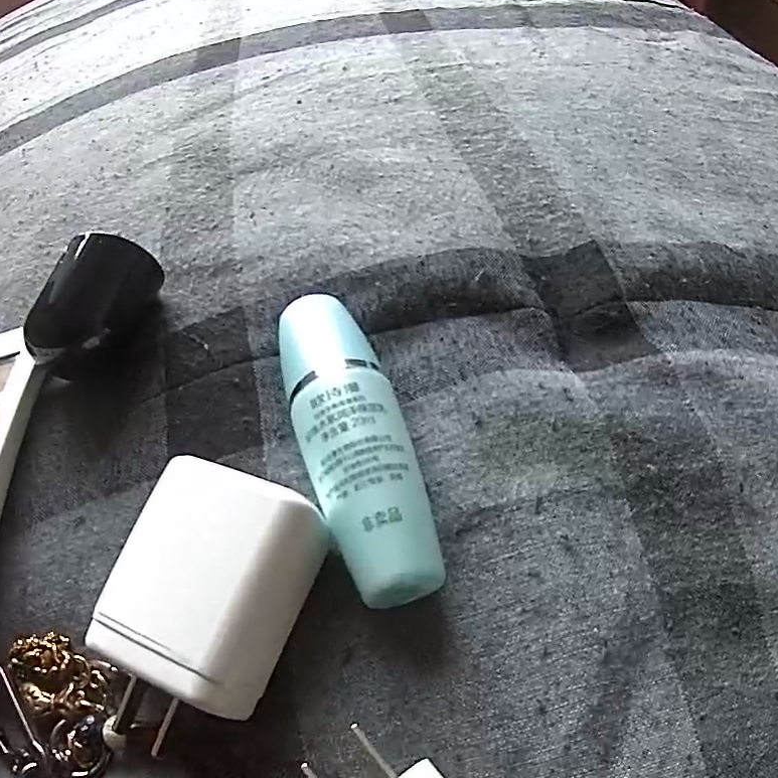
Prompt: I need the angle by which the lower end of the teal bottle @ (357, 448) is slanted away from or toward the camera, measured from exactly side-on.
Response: Toward by 33 deg.

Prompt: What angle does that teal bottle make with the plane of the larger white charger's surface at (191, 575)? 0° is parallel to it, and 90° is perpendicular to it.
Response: 2 deg.

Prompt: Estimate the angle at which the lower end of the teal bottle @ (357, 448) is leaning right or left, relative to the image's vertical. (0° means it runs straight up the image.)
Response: Right by 18 deg.

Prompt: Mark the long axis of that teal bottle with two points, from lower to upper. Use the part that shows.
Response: (409, 602) and (306, 295)

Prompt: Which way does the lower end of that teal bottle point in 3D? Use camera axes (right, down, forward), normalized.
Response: x=0.29, y=0.77, z=-0.57

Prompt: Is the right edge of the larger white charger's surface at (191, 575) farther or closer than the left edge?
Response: Closer.

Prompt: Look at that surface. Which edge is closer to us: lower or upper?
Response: Lower.

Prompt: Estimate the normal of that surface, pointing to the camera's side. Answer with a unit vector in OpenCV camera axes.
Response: x=-0.18, y=-0.58, z=-0.80

